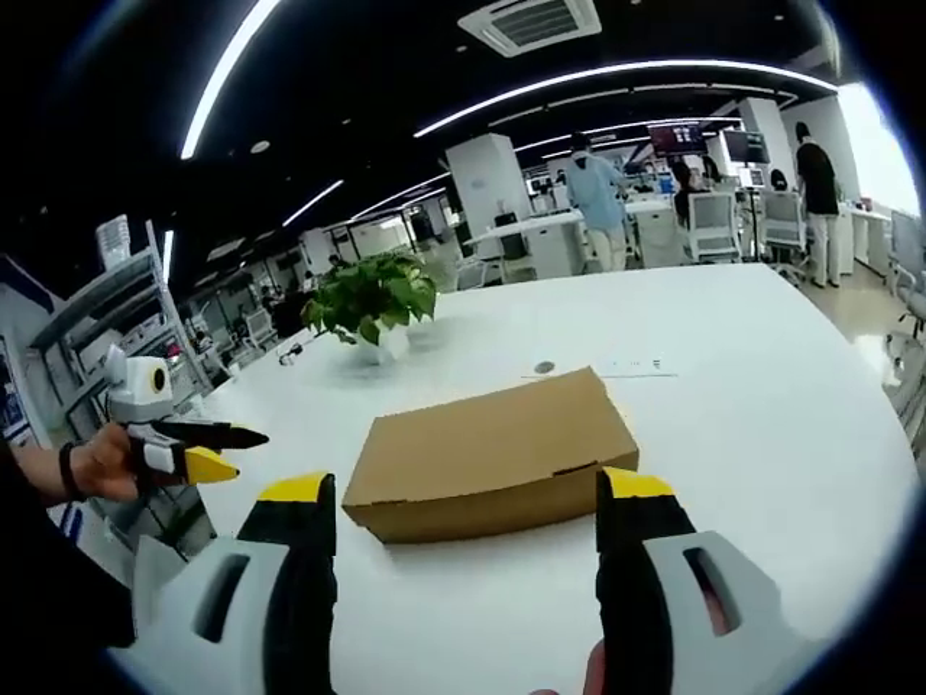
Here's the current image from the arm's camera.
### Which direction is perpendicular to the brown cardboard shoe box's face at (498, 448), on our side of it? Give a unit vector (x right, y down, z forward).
[-0.31, -0.87, -0.40]

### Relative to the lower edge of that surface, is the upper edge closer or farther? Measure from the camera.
farther

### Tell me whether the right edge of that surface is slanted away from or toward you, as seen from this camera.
toward

